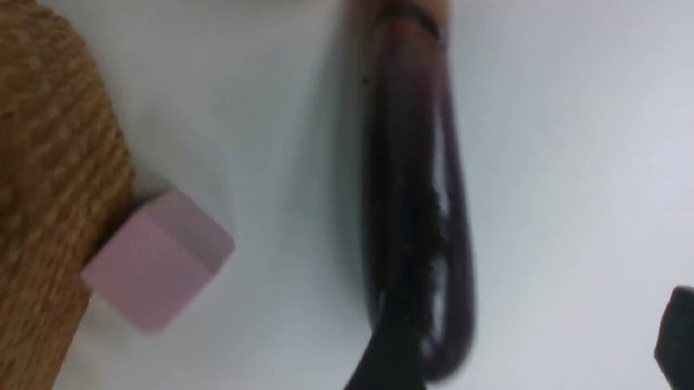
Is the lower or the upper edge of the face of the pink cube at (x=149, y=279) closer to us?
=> Upper.
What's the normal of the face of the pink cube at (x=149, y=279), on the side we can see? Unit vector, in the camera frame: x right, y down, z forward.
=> x=0.02, y=0.13, z=-0.99
